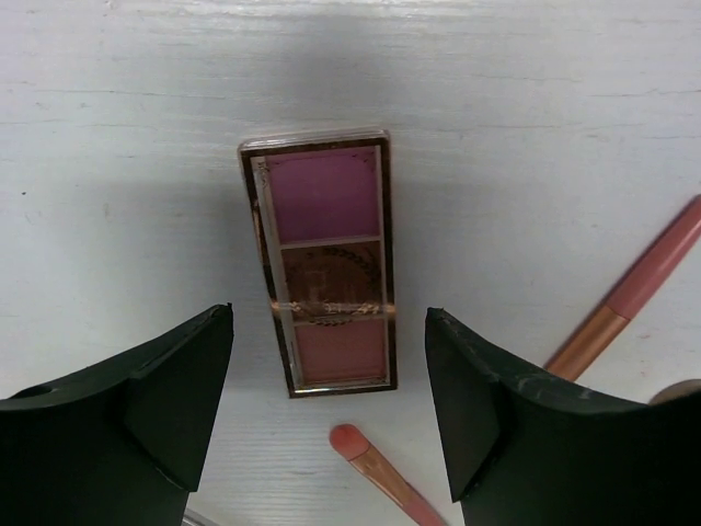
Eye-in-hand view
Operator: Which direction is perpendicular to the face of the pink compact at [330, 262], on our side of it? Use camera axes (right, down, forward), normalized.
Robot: x=0.01, y=0.49, z=-0.87
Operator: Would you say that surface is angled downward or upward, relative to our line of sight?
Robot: Down.
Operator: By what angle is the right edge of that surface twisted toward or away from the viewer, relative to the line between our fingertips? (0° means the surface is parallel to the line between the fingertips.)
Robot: 0 degrees.
